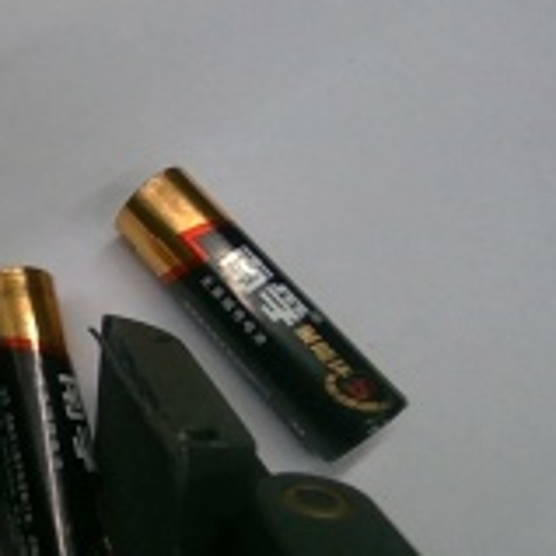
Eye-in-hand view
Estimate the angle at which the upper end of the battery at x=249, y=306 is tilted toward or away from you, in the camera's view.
7 degrees away from me

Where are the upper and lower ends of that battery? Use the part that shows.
x=142, y=185 and x=364, y=438

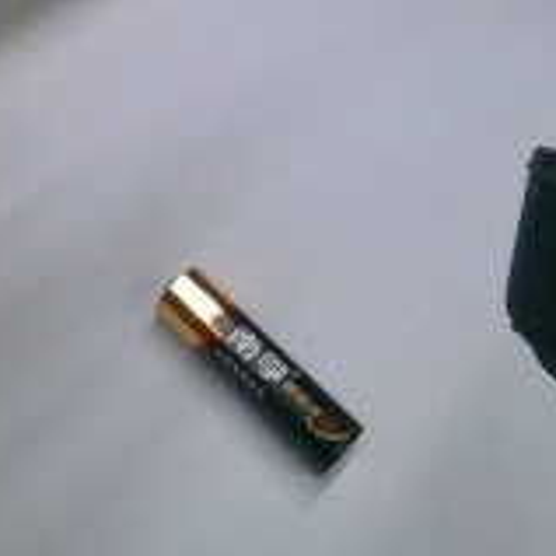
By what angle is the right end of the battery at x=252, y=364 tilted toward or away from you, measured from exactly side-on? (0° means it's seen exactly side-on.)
3 degrees toward me

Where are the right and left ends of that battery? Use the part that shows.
x=344, y=451 and x=169, y=285

